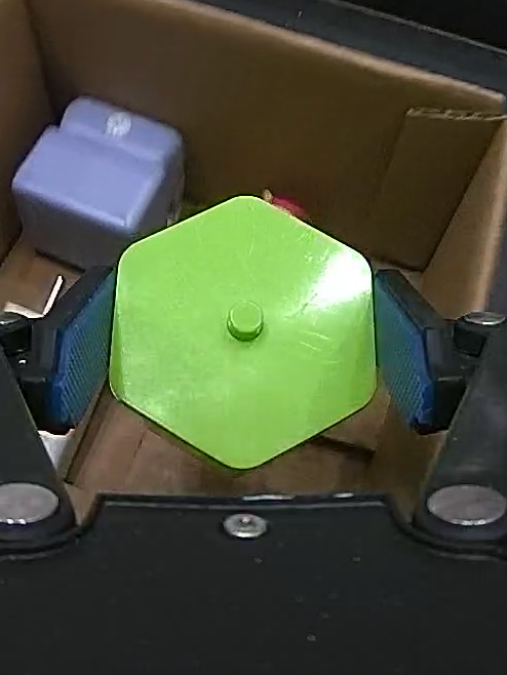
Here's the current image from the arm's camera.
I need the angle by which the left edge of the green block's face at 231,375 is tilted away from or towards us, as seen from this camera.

Towards us by 1°.

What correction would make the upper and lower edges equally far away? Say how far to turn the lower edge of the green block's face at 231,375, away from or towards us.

Turn it away from us by 14°.

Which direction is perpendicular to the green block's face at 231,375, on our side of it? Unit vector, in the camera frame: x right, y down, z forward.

(0.04, -0.28, -0.96)

